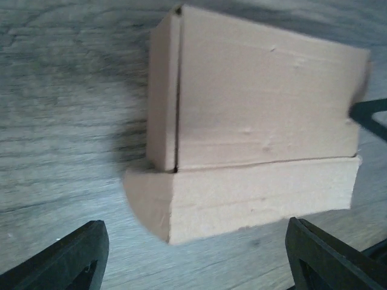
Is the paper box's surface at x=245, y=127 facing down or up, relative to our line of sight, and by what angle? Down by 6 deg.
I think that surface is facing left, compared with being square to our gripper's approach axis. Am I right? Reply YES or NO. NO
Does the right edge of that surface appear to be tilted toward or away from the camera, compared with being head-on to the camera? Away from the camera.
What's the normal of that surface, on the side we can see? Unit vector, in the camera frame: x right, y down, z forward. x=0.44, y=0.14, z=-0.89
